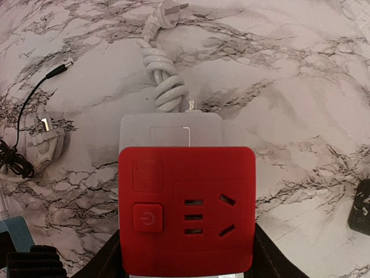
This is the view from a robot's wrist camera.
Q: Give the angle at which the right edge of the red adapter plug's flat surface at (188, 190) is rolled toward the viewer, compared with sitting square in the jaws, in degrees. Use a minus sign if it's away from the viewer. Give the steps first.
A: Normal (right, down, forward): x=0.05, y=-0.16, z=-0.99
Line between the fingertips: x=1.00, y=-0.01, z=0.02
Result: -1
